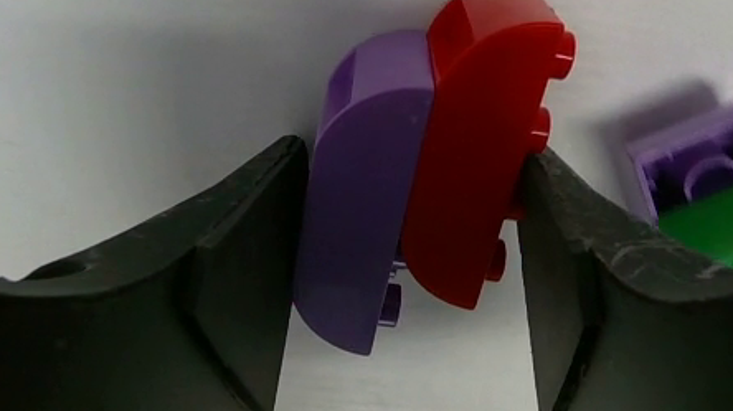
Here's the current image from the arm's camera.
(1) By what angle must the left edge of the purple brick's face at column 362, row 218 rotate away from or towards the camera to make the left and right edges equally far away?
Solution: Turn it towards the camera by 3°.
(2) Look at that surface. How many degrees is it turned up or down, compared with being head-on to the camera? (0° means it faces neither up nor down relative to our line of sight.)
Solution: Down by 33°.
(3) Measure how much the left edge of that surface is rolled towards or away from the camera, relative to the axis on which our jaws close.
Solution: Towards by 4°.
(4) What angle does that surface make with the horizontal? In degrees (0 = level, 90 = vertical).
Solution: 4°.
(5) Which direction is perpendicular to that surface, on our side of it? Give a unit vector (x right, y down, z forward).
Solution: [-0.04, 0.52, -0.85]
